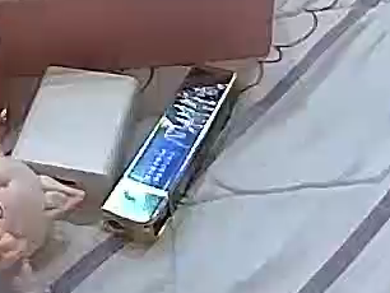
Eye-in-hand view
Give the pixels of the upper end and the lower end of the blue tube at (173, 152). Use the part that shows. (226, 68) and (118, 235)
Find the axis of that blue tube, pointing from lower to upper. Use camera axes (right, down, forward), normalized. (0.43, -0.73, 0.53)
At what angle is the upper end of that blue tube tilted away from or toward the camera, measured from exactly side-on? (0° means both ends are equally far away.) away from the camera by 31 deg
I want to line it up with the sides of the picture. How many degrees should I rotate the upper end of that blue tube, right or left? turn it left by 33 deg
